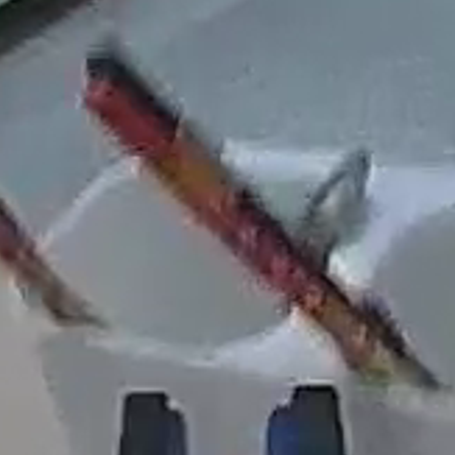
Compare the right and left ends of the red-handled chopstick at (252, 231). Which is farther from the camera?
Right
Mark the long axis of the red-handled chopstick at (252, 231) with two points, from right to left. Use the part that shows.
(424, 396) and (81, 64)
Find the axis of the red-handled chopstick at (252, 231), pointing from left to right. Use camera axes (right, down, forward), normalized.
(0.55, 0.53, 0.64)
